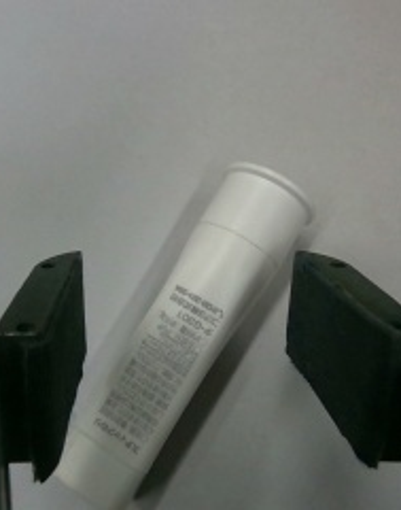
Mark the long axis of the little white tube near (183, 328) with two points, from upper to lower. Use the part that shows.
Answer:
(278, 174) and (81, 494)
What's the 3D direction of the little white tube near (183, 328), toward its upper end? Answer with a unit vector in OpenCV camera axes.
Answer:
(0.52, -0.83, 0.21)
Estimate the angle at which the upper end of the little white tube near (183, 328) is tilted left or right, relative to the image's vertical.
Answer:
Right by 32°
